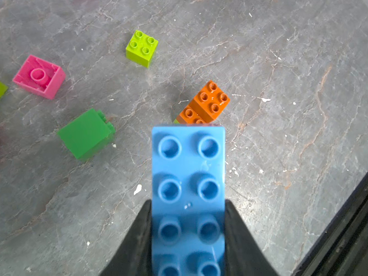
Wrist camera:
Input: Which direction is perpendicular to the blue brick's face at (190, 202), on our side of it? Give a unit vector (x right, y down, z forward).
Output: [0.01, 0.06, -1.00]
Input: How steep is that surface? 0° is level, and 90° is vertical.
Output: 19°
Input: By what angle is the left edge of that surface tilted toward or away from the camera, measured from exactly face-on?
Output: toward by 3°
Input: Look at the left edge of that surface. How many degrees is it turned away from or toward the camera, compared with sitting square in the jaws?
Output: toward by 2°
